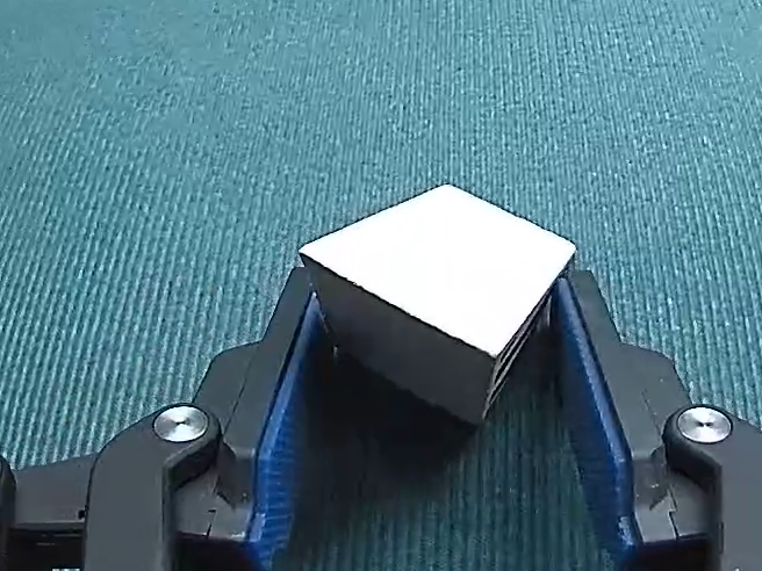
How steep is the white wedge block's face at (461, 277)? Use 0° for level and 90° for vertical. 34 degrees.
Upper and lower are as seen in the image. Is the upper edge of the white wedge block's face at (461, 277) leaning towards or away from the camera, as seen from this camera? Away.
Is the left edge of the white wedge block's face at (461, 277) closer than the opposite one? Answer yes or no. Yes.
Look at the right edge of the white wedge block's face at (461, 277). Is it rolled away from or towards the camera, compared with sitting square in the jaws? Away.
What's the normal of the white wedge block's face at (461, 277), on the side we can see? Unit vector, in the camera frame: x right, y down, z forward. x=0.25, y=-0.78, z=-0.58
